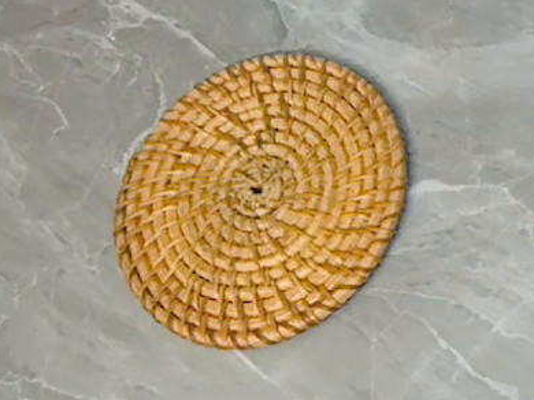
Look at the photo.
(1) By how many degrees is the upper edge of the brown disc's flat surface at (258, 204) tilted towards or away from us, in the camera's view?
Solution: away from us by 26 degrees
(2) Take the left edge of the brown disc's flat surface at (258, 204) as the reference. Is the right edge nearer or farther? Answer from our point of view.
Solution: nearer
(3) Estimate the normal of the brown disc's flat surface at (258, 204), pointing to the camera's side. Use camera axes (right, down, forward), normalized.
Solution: [-0.50, -0.39, -0.78]
